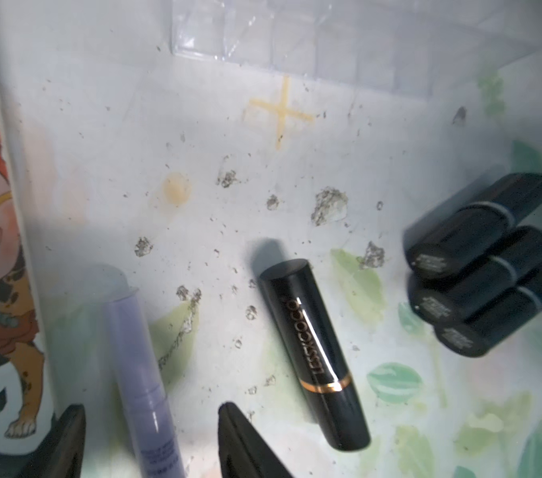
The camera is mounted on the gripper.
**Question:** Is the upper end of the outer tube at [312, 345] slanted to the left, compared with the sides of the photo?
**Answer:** yes

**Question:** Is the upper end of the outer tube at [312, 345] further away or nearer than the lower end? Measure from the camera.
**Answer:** nearer

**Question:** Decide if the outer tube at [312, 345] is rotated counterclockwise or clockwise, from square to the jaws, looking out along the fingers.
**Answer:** CCW

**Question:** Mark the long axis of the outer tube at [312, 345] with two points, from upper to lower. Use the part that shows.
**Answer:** [282, 262] and [350, 450]

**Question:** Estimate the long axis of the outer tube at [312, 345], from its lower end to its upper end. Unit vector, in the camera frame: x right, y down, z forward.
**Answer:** x=-0.34, y=-0.92, z=-0.19

